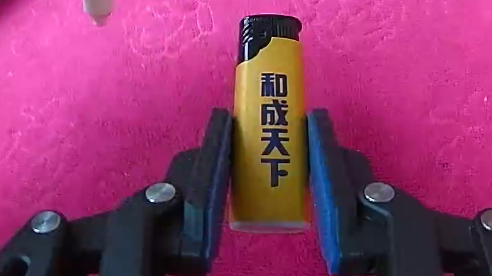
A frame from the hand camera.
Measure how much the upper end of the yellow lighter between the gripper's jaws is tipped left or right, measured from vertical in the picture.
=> 0°
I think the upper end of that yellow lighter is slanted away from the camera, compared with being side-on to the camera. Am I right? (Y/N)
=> Y
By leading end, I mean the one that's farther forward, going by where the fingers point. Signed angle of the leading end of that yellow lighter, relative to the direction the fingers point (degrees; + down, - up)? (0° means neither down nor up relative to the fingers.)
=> -30
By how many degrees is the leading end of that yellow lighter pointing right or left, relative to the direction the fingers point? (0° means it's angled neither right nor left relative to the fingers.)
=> 0°
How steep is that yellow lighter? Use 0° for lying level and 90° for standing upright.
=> 1°
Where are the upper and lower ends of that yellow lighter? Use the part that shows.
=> [269, 15] and [270, 232]
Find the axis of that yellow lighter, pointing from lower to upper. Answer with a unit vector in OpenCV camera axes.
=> x=0.03, y=-0.89, z=0.46
